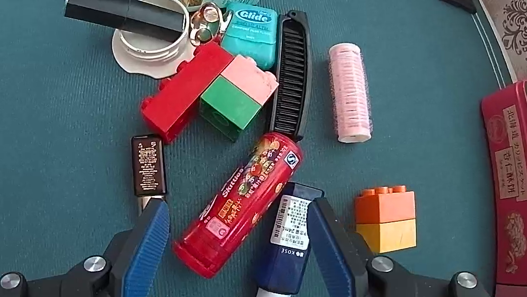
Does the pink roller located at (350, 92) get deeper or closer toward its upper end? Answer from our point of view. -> deeper
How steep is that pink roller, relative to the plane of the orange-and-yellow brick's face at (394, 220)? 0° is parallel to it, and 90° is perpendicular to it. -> 0°
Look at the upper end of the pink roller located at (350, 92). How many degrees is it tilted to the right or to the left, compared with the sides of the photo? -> left by 6°
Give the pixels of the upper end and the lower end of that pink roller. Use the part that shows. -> (343, 43) and (354, 142)
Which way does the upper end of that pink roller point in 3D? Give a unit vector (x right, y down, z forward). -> x=0.01, y=-0.98, z=0.22
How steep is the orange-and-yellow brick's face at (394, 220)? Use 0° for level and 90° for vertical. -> 1°
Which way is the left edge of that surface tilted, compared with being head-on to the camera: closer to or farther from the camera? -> closer
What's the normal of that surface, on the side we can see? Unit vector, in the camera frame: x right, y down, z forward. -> x=0.22, y=-0.22, z=-0.95
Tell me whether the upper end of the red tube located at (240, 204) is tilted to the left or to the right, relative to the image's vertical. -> right
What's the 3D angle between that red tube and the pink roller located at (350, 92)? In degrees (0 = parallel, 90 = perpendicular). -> 37°
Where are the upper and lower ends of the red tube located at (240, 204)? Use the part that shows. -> (290, 139) and (188, 267)
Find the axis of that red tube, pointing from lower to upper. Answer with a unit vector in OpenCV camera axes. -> x=0.59, y=-0.75, z=0.28
